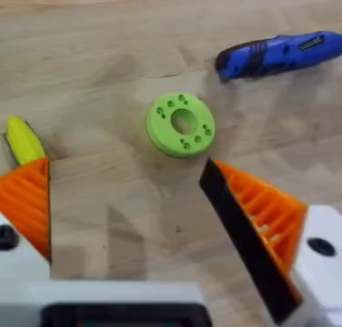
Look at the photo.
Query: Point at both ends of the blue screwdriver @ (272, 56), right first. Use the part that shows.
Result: (341, 45) and (215, 64)
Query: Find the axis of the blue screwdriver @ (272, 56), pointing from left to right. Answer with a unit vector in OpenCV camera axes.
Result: x=0.91, y=-0.15, z=0.38
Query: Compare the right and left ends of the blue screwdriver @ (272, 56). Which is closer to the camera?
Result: The left end.
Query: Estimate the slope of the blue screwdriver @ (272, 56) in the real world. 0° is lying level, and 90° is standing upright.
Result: 10 degrees.
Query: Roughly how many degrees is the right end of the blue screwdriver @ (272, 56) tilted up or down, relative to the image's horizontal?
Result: 9 degrees up.
